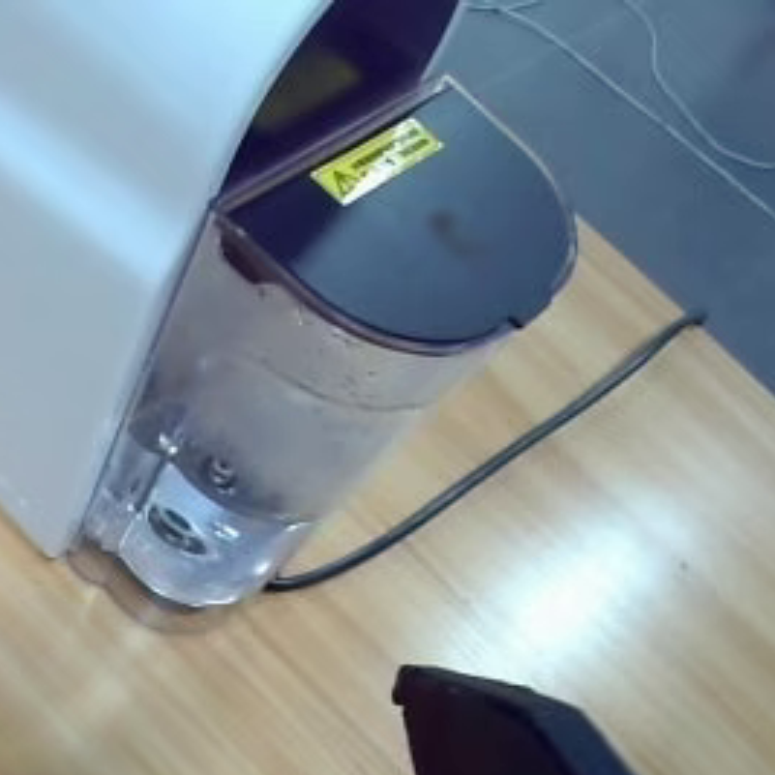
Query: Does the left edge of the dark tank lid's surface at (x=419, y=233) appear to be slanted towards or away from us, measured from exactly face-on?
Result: Towards
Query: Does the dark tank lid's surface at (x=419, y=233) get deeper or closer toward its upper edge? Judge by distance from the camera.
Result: Deeper
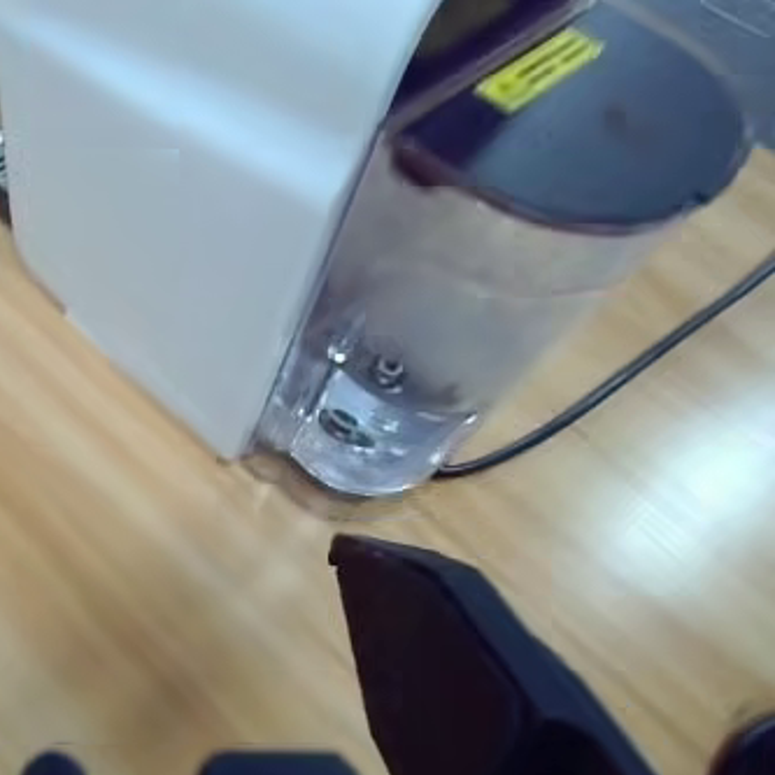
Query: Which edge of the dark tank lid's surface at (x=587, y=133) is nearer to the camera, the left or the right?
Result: Left
